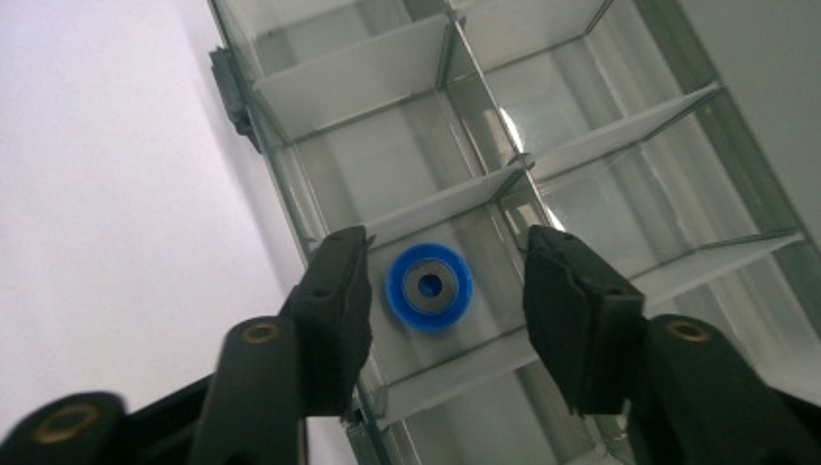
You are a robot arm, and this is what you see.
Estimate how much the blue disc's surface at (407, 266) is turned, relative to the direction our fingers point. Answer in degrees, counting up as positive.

21

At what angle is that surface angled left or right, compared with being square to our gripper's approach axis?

1° right.

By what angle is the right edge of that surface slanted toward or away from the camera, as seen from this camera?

1° away from the camera.

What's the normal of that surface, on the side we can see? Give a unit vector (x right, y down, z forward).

x=0.02, y=-0.06, z=-1.00

